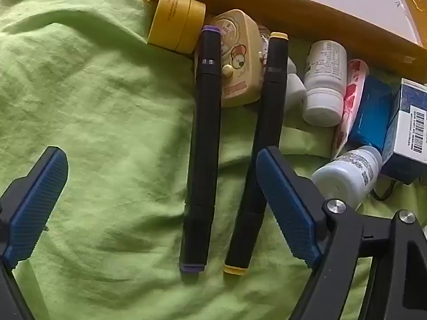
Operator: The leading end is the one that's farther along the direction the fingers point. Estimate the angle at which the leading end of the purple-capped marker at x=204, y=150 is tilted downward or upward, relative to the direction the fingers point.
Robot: upward by 47 deg
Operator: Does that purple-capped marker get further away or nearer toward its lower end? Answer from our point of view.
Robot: nearer
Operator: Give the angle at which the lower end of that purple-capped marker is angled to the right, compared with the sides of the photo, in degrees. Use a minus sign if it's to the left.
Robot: -5
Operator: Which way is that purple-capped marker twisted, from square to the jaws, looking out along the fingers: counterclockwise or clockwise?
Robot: clockwise
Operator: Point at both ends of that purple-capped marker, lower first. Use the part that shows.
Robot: x=191, y=274 and x=211, y=25
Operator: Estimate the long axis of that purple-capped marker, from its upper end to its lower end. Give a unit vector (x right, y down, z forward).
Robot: (-0.06, 0.98, -0.19)
